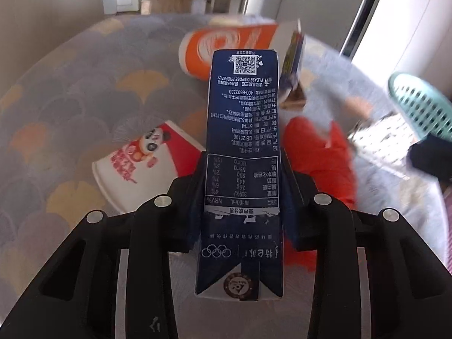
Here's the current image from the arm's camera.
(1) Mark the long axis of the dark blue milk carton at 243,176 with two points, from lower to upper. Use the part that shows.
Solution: 240,300 and 246,49
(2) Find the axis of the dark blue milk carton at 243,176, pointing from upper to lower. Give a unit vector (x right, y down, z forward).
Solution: [-0.06, 0.96, -0.27]
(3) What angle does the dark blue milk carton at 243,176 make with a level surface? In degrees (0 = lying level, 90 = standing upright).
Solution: 11°.
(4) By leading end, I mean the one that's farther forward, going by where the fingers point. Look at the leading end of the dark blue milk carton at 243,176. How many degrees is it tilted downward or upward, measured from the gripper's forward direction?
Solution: Up by 42°.
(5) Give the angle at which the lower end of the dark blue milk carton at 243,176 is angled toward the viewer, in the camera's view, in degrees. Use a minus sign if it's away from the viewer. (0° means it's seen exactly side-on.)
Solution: 19
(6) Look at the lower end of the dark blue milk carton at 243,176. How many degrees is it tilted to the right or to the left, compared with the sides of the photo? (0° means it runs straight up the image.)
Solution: Left by 1°.
